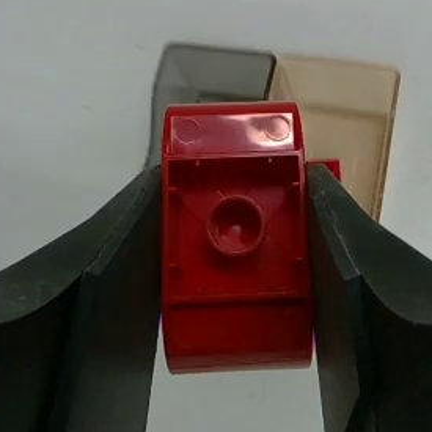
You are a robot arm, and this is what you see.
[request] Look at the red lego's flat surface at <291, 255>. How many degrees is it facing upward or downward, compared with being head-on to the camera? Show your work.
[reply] Normal (right, down, forward): x=-0.06, y=-0.13, z=-0.99
Result: Upward by 4°.
